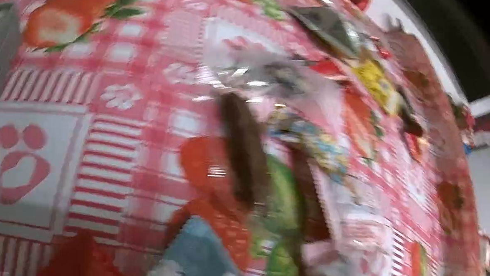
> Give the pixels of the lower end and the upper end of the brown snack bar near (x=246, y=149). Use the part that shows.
(x=256, y=208) and (x=232, y=92)
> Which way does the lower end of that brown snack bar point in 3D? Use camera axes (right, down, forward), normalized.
x=0.16, y=0.88, z=-0.44
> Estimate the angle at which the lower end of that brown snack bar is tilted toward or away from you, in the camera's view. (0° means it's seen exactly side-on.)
25° toward
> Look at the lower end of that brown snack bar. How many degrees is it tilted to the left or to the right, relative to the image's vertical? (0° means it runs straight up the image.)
12° right
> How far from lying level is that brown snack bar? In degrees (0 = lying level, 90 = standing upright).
2°
